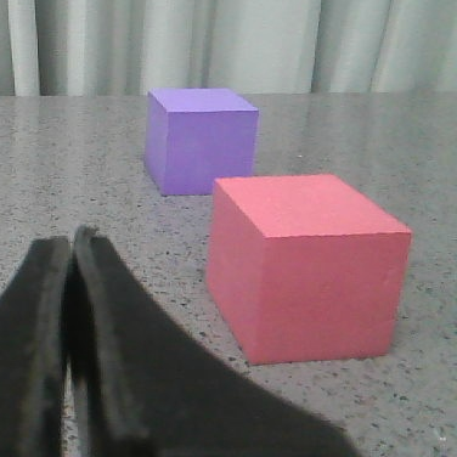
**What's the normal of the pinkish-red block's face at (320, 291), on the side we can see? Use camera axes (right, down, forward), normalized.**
(0.31, 0.45, -0.84)

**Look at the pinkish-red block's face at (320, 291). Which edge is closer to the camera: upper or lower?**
The upper edge.

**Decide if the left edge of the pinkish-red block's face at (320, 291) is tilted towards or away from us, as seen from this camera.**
Towards us.

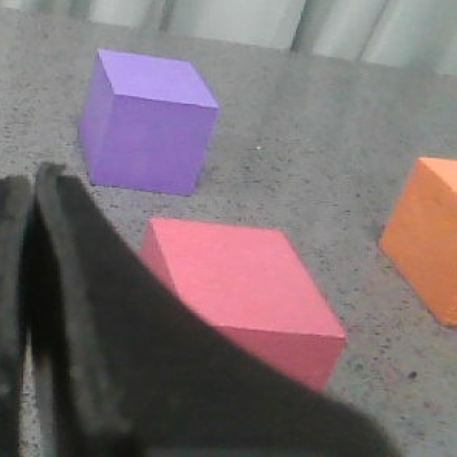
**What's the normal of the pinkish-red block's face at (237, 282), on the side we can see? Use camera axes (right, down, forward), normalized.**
(0.30, -0.79, -0.54)

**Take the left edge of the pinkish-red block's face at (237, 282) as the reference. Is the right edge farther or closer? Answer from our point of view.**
Farther.

